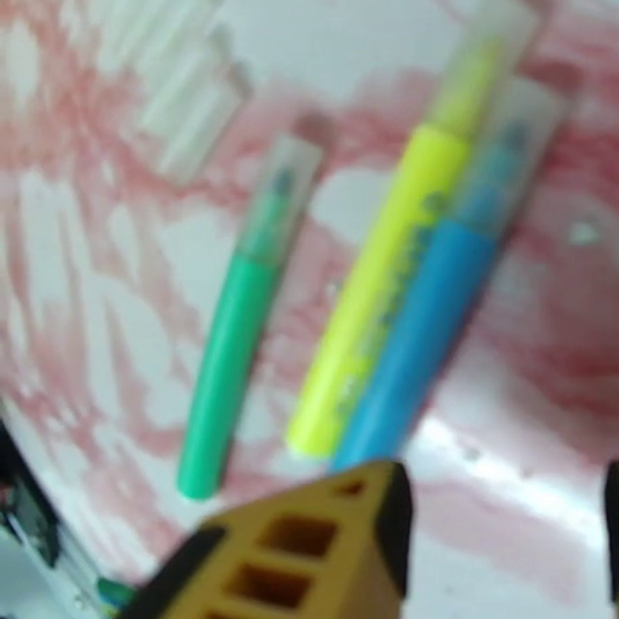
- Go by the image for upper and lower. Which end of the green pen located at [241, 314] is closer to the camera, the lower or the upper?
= the upper end
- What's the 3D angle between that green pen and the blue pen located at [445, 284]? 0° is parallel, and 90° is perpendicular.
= 2°
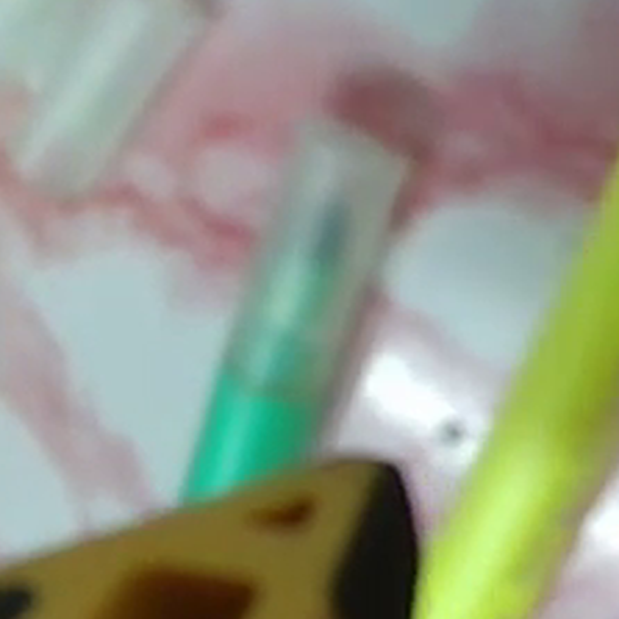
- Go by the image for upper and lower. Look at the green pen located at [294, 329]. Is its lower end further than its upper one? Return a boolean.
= true
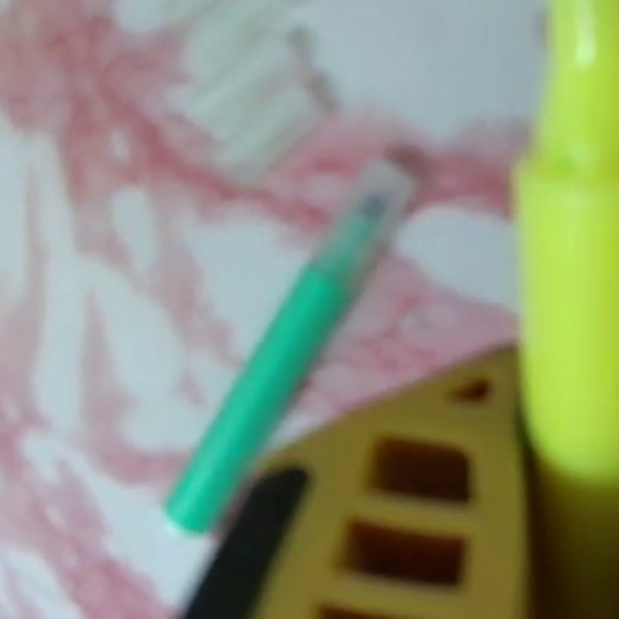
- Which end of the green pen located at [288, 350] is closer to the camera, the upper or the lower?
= the upper end
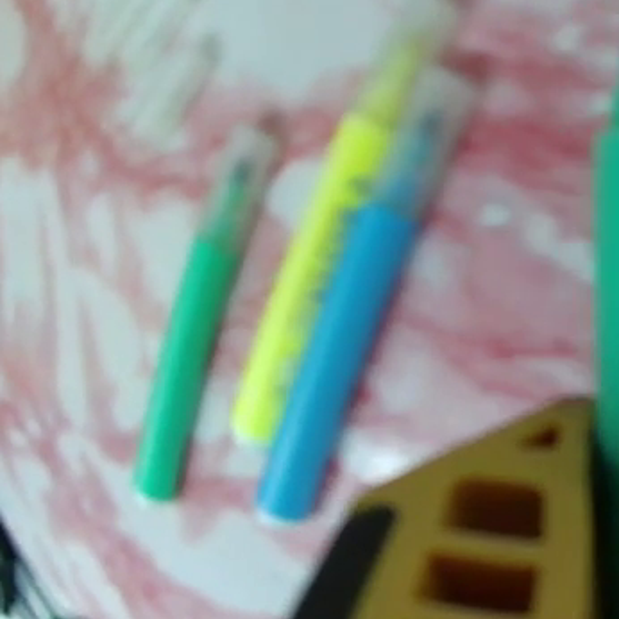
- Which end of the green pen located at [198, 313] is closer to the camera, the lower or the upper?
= the upper end
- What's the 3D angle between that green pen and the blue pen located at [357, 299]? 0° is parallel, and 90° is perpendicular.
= 1°
